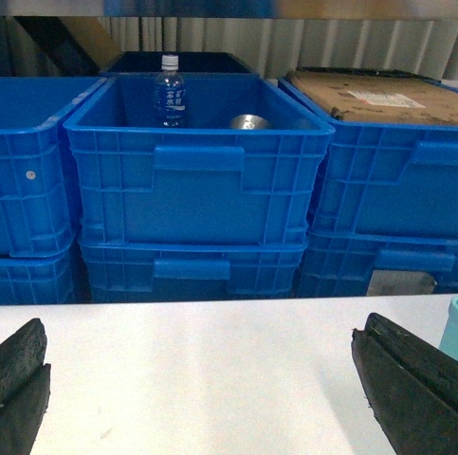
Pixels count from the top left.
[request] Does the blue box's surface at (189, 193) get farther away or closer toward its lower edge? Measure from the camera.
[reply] Farther away.
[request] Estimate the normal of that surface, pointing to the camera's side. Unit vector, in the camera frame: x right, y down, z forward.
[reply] x=0.13, y=0.53, z=-0.84
